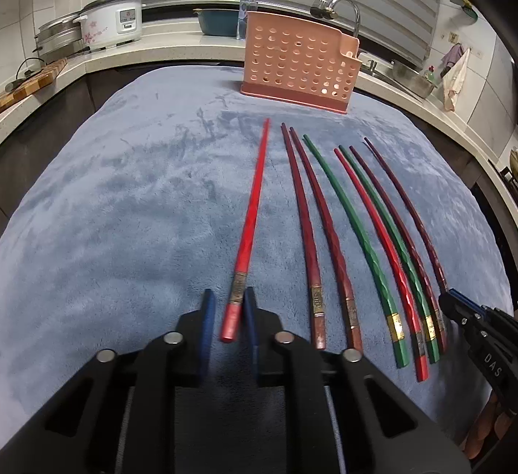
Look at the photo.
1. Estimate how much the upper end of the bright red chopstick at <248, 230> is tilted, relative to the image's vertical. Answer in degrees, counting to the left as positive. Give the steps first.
Ends: upper <267, 118>; lower <226, 342>
Result: -10
